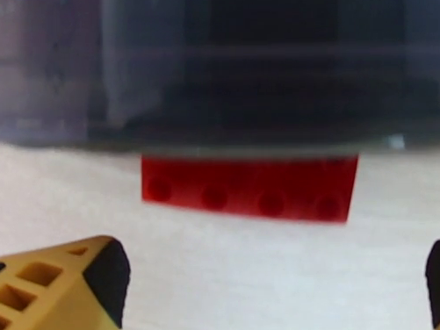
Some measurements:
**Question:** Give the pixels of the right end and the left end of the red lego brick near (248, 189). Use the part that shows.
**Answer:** (356, 194) and (140, 176)

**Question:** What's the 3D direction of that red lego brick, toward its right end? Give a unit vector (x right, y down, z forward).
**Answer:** (0.99, 0.08, -0.12)

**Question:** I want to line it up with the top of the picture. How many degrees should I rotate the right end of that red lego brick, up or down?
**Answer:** Turn it 5 degrees up.

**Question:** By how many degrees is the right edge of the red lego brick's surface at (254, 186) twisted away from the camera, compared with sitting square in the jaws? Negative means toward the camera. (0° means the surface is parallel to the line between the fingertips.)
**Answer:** 0

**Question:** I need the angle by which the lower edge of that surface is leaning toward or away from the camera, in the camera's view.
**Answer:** 22 degrees away.

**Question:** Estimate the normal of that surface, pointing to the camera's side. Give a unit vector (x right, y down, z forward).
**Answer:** (-0.14, 0.33, -0.93)

